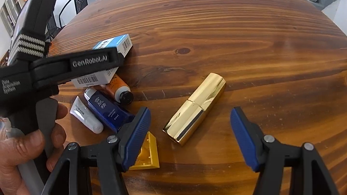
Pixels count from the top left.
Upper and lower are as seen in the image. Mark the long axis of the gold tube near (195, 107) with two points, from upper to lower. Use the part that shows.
(220, 76) and (170, 137)

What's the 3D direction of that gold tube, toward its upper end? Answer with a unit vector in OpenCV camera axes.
x=0.65, y=-0.71, z=0.29

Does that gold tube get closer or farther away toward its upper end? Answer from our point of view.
Farther away.

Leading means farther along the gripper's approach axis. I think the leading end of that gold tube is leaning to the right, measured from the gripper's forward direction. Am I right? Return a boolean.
True

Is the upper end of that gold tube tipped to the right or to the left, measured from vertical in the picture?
Right.

